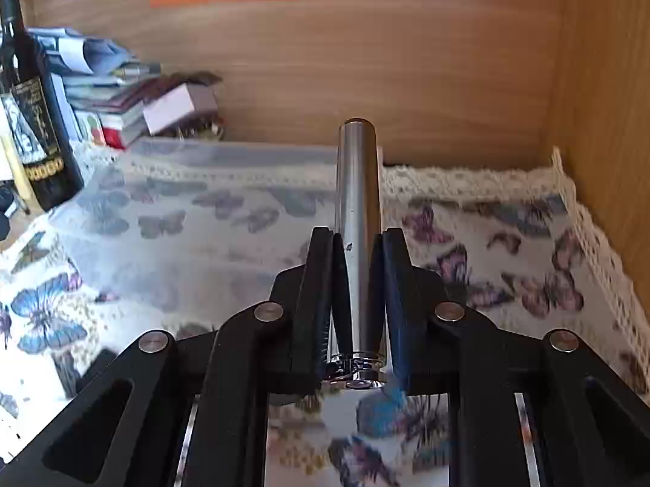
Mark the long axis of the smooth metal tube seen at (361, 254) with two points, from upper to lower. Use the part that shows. (353, 118) and (367, 388)
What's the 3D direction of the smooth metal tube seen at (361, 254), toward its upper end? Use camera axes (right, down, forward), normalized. x=0.02, y=-0.84, z=0.54
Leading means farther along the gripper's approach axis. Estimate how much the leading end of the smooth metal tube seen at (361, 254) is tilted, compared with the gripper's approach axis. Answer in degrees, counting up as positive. 28
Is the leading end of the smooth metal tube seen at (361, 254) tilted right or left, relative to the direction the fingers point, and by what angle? Left by 2 deg
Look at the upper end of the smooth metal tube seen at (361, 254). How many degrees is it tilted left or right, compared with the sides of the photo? Left by 3 deg
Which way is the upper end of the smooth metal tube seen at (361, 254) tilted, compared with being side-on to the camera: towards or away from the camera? Away from the camera
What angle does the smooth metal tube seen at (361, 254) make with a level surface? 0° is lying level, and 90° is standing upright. 15 deg
